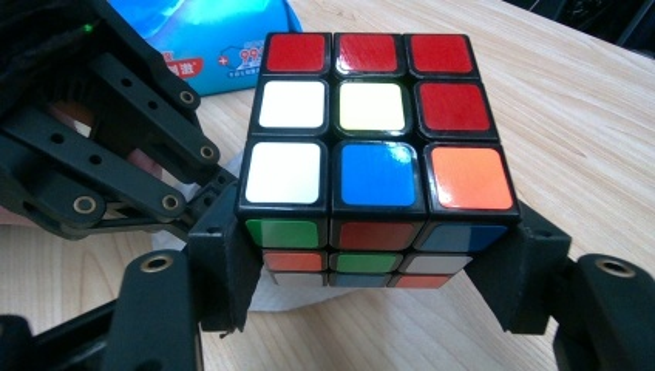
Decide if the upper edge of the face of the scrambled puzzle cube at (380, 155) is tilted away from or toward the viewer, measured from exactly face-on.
away from the viewer
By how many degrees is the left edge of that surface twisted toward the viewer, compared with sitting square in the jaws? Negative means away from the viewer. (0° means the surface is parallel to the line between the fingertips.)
1
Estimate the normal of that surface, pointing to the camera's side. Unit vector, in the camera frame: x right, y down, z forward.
(0.02, -0.48, -0.88)
